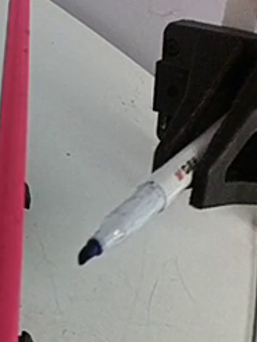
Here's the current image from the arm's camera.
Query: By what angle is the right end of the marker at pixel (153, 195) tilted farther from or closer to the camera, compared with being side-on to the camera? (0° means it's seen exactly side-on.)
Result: 51 degrees farther
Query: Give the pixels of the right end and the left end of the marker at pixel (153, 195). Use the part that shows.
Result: (224, 122) and (79, 264)
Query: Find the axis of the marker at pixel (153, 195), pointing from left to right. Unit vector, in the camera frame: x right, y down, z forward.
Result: (0.51, -0.43, 0.74)
